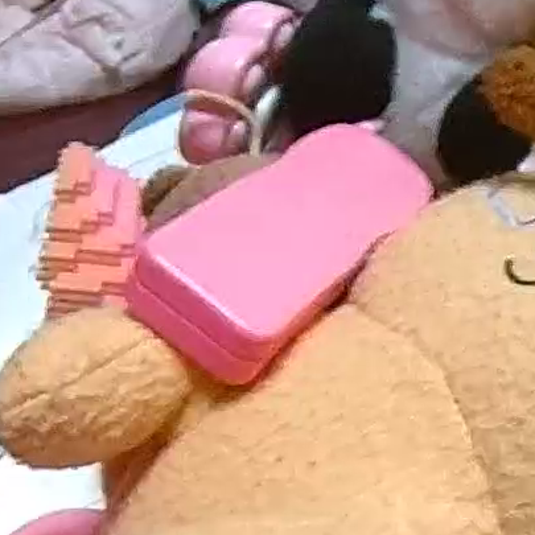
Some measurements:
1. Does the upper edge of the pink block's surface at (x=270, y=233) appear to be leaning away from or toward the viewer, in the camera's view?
away from the viewer
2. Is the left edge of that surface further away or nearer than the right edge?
nearer
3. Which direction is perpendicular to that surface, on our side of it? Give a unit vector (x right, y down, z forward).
[0.41, -0.68, -0.61]
